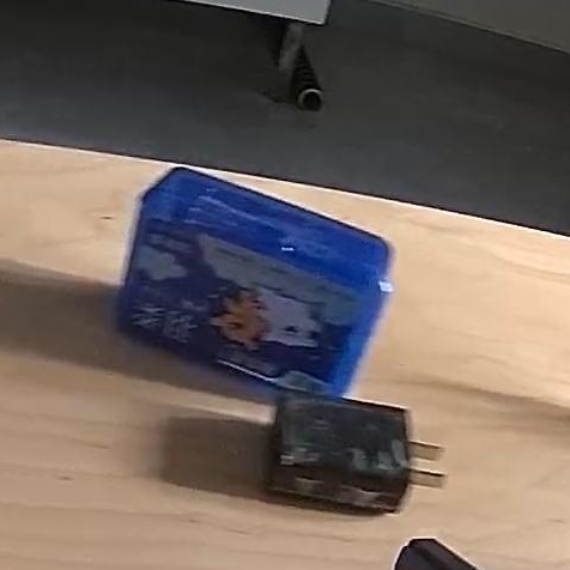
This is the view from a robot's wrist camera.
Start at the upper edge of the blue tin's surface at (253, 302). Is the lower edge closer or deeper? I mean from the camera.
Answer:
deeper
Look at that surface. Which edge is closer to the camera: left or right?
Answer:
right
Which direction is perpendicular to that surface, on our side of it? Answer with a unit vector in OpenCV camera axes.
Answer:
(-0.22, 0.48, -0.85)
